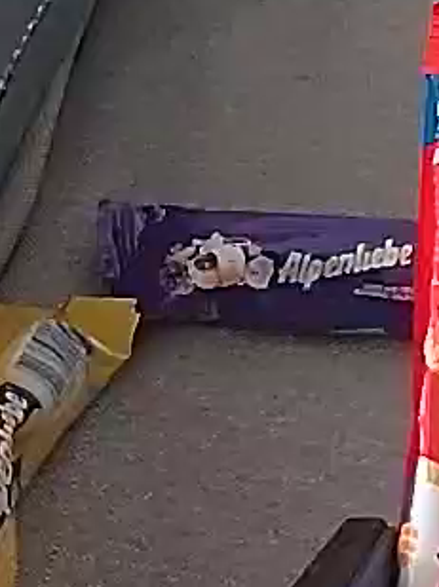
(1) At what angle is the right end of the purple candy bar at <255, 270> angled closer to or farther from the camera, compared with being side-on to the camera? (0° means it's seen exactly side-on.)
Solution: 6° farther from the camera
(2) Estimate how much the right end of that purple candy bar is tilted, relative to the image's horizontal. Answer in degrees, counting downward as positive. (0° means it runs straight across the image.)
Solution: 4
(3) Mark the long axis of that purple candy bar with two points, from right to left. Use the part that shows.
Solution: <416, 282> and <94, 258>
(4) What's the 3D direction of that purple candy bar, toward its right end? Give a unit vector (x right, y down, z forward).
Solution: [1.00, 0.07, 0.07]
